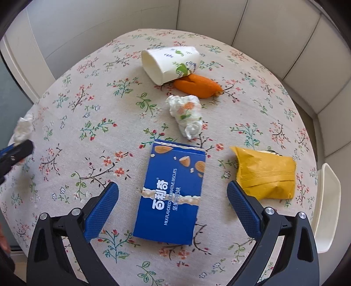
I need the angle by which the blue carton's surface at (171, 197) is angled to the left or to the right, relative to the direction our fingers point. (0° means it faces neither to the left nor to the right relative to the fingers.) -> 5 deg right
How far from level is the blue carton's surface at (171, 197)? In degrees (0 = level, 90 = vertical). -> 0 deg
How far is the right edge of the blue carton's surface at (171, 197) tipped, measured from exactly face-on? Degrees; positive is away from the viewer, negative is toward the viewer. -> 3
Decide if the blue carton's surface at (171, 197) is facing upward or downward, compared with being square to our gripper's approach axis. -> Up
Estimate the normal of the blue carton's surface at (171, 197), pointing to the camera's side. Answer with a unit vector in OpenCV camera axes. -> [0.09, -0.40, -0.91]
